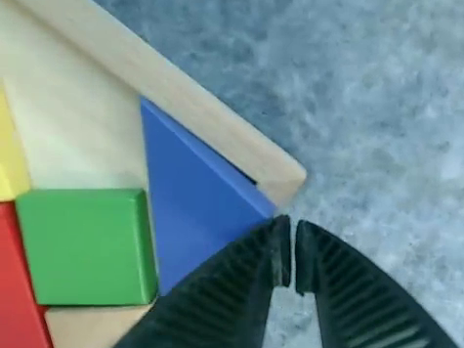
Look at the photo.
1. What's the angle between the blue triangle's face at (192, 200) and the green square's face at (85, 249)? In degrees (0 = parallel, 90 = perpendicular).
5°
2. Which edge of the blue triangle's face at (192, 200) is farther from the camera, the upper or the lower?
Lower
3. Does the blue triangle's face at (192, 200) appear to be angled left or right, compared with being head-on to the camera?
Left
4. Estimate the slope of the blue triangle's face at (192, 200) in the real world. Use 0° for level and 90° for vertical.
5°
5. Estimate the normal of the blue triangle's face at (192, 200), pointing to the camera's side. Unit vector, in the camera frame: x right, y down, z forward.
[-0.29, 0.31, -0.91]
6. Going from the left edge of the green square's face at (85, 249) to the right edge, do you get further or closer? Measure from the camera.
Closer
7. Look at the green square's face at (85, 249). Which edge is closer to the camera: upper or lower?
Upper
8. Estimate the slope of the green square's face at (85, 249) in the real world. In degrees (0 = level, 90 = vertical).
1°
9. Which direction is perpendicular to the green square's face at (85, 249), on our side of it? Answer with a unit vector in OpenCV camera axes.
[-0.21, 0.29, -0.93]
